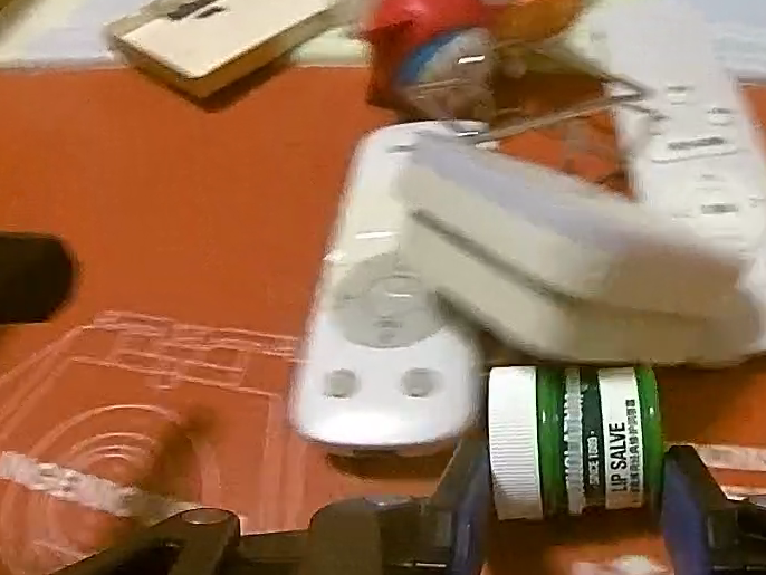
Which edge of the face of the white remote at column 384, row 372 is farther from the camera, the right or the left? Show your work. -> Normal (right, down, forward): x=-0.25, y=-0.64, z=-0.73
Result: the left edge
